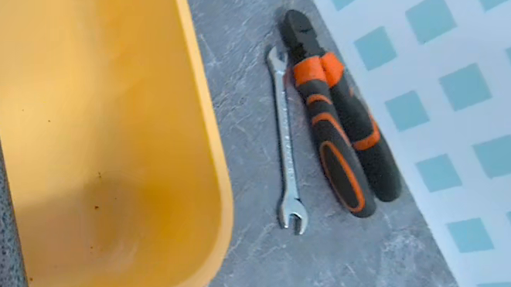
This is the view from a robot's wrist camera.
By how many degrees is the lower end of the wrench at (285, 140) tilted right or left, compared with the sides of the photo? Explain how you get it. Ends: lower (295, 234); upper (275, 43)
Result: Right by 6°
